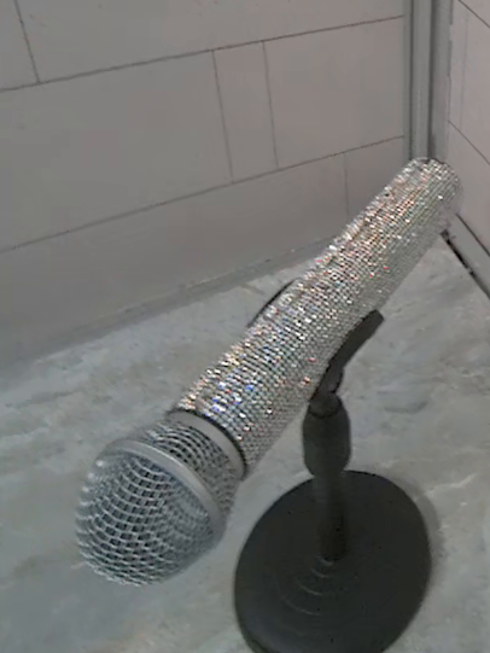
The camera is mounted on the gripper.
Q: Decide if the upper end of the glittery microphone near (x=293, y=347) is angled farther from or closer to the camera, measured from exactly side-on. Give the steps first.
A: Ends: upper (x=449, y=169); lower (x=97, y=572)
Axis, lower to upper (right, down, forward): x=0.60, y=-0.62, z=0.50
Result: Farther from the camera
